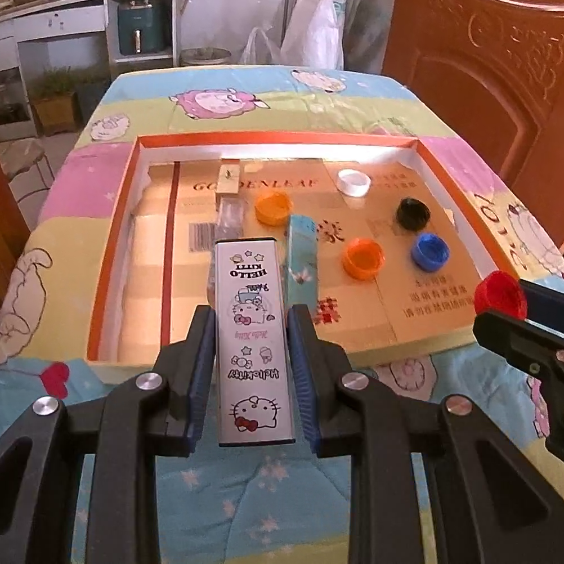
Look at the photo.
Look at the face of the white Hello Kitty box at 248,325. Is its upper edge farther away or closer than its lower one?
Farther away.
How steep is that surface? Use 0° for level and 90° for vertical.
11 degrees.
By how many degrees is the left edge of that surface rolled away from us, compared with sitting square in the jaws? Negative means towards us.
1
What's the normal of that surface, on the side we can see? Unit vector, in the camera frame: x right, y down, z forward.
(0.06, -0.45, -0.89)
